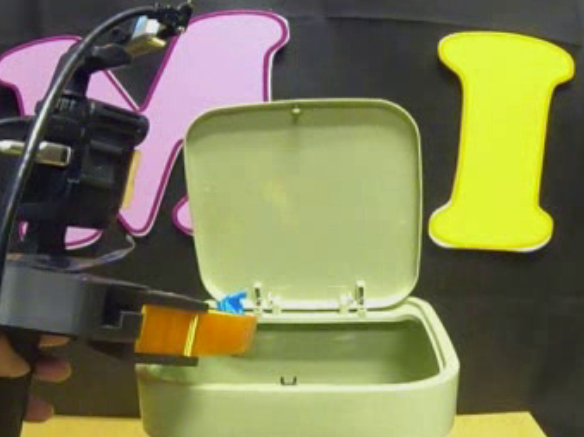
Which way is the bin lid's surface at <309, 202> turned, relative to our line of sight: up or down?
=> Down
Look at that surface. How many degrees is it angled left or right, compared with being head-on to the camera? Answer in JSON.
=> {"direction": "left", "degrees": 5}
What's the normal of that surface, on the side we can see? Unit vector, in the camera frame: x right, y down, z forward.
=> (-0.12, 0.19, -0.97)
